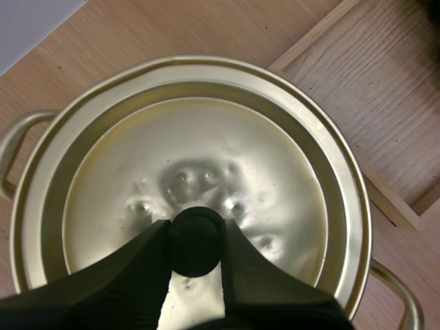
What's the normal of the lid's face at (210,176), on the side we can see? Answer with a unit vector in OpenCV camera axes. [0.03, -0.01, -1.00]
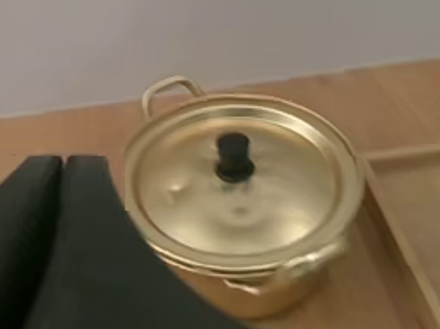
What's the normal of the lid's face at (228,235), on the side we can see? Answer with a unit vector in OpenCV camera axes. [-0.06, -0.73, -0.68]
